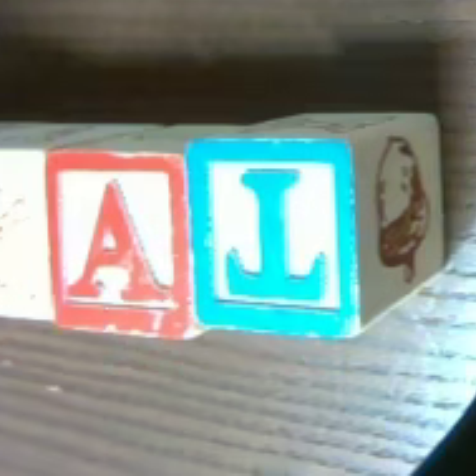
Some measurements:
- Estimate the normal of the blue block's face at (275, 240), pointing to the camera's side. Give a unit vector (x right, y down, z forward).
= x=-0.60, y=0.24, z=-0.76
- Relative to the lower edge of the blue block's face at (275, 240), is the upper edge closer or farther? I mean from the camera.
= Closer.
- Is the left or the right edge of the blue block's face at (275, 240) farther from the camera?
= Left.
